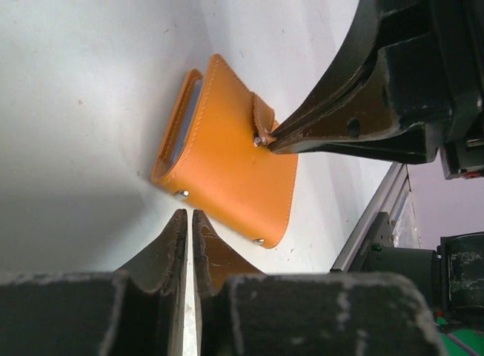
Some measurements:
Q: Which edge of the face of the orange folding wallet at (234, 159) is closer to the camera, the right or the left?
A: The left edge.
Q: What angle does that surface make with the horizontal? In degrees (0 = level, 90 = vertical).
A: 2 degrees.
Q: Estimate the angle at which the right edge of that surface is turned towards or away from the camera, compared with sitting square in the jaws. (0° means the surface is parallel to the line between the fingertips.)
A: Away from the camera by 44 degrees.
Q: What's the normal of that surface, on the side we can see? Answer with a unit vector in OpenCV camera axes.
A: [0.79, -0.07, -0.61]
